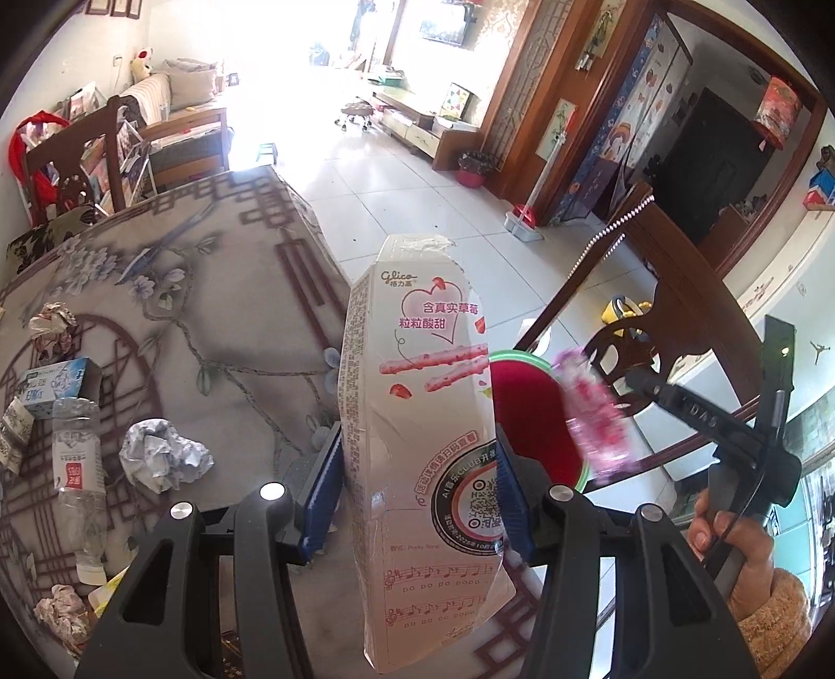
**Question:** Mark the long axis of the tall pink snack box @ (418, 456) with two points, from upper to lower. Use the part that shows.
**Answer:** (410, 234) and (427, 673)

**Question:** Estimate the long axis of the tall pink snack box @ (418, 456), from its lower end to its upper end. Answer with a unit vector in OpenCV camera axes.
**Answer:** (-0.04, -0.97, 0.23)

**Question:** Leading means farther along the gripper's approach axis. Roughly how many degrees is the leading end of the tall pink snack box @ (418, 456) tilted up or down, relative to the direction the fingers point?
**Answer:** Up by 64 deg.

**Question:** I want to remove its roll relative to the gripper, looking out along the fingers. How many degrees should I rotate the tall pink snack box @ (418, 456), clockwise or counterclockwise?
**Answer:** Turn it clockwise by 3 deg.

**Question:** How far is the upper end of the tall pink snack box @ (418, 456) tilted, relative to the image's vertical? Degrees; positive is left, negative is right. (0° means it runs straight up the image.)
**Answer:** 2

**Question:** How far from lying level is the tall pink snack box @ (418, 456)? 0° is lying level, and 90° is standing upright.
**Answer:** 21 deg.

